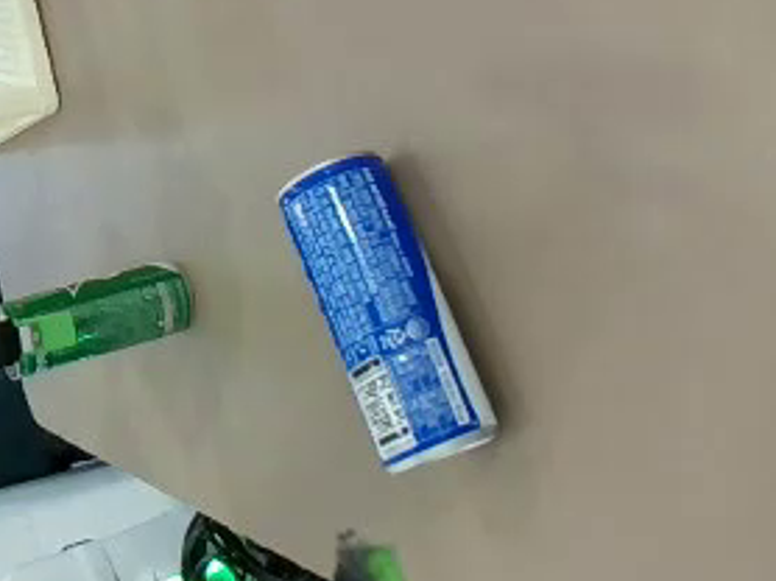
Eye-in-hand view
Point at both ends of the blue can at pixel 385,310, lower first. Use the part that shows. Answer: 444,458 and 321,164
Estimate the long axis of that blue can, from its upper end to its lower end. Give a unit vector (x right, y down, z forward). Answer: x=0.39, y=0.90, z=-0.21
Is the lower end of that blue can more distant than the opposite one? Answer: Nope
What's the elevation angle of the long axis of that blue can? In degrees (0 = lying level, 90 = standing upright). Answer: 0 deg
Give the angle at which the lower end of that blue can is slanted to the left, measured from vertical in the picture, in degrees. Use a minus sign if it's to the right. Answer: -23
